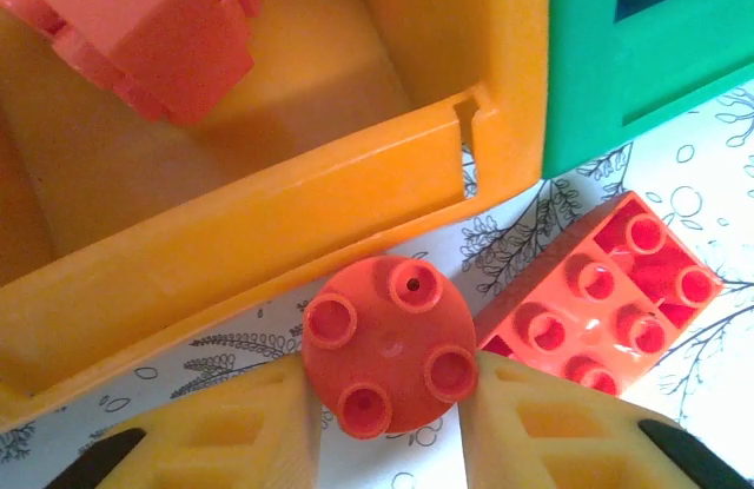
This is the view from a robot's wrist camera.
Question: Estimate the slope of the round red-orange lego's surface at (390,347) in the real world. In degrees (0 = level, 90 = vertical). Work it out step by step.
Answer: Normal (right, down, forward): x=0.06, y=-0.08, z=-1.00
Up: x=0.07, y=-0.01, z=-1.00
Result: 4°

